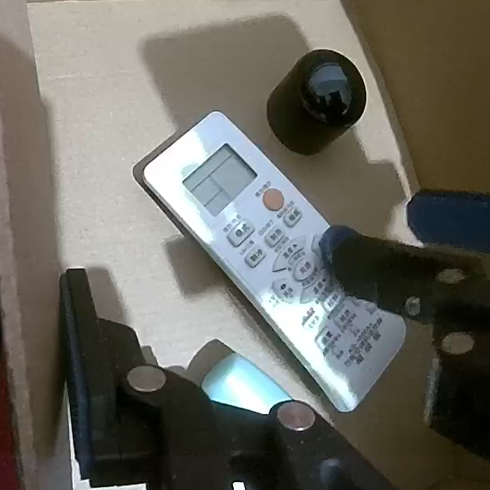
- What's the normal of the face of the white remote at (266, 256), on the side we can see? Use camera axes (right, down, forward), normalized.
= x=0.33, y=-0.26, z=-0.91
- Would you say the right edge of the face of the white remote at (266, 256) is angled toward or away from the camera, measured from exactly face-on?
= away from the camera
